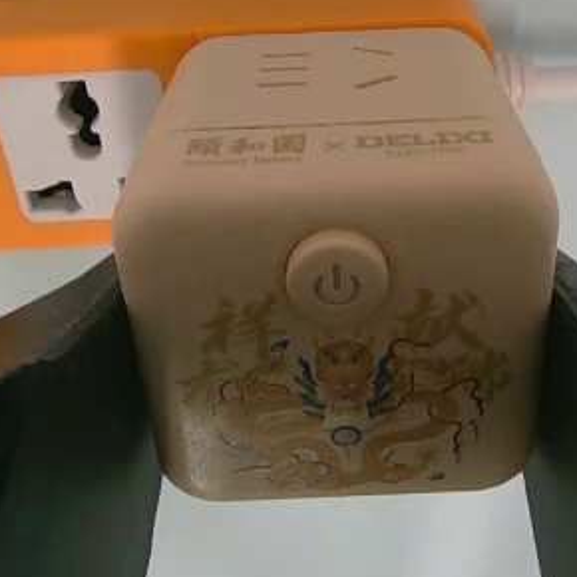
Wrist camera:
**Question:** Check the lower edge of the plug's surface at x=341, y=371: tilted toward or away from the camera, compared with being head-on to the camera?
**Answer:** Away

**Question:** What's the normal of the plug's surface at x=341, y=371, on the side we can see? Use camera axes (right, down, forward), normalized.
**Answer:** x=-0.03, y=0.52, z=-0.85

